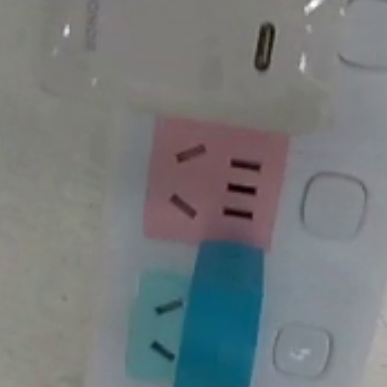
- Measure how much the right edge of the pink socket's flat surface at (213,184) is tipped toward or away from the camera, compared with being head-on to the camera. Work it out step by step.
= Normal (right, down, forward): x=-0.10, y=0.24, z=-0.97
Result: Toward the camera by 5°
